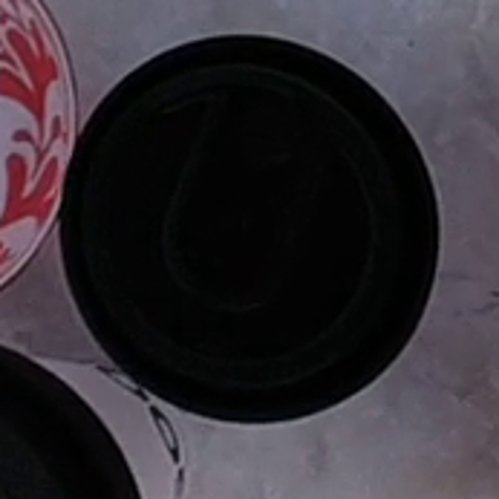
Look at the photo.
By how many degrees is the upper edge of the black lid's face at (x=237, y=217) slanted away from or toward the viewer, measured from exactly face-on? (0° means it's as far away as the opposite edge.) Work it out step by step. Normal (right, down, forward): (-0.15, -0.06, -0.99)
Result: Away from the viewer by 5 deg.
